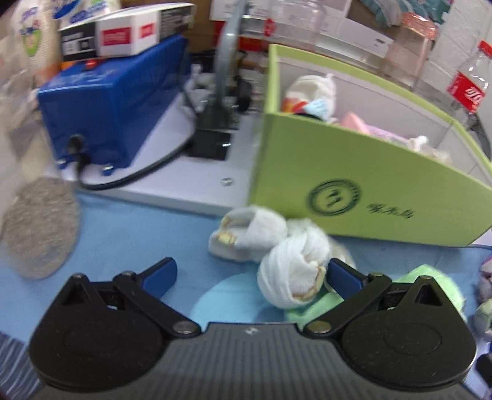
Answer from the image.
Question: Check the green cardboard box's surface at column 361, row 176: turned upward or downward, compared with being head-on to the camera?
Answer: Down

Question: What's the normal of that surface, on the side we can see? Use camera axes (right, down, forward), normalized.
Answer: [-0.08, 0.78, -0.63]

